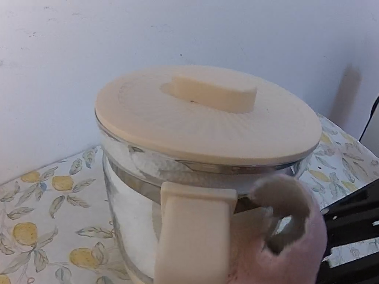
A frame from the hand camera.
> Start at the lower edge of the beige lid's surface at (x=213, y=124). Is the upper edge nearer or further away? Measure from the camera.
further away
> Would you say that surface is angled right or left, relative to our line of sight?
right
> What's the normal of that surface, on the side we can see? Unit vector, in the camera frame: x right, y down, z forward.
x=0.10, y=-0.83, z=-0.55
